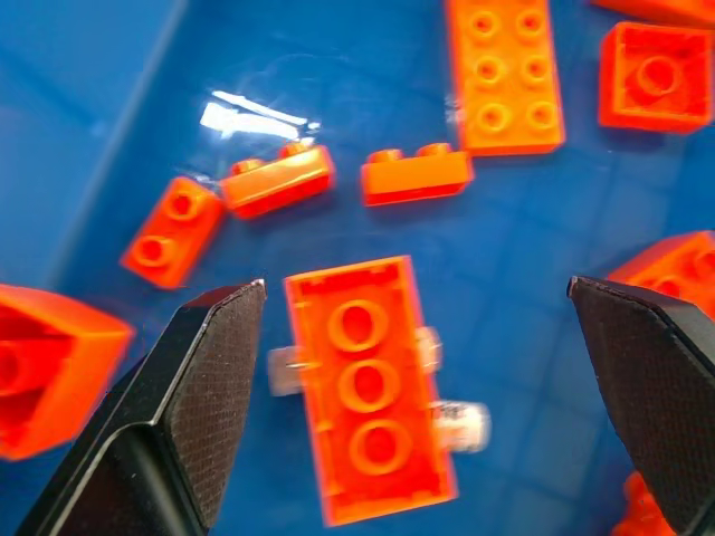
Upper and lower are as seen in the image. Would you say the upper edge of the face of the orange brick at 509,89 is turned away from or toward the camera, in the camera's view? Away
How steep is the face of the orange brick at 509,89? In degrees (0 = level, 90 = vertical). 6°
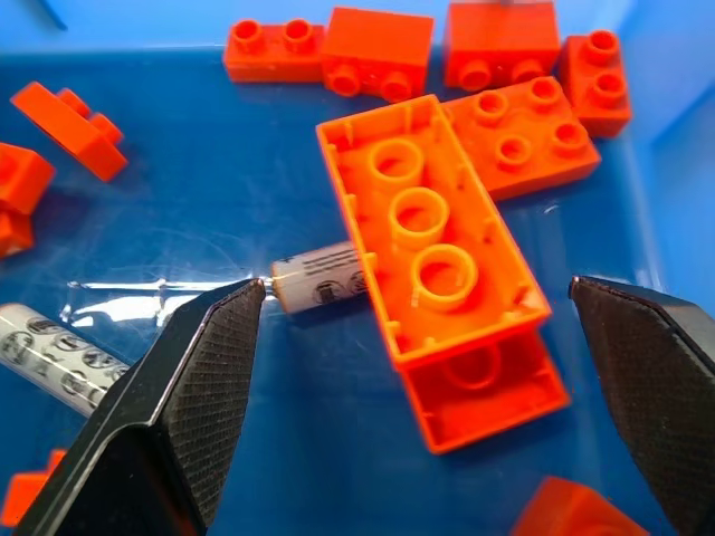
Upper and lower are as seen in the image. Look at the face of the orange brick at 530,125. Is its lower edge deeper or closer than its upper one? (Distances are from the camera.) Closer
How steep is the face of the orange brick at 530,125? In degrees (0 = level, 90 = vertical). 3°
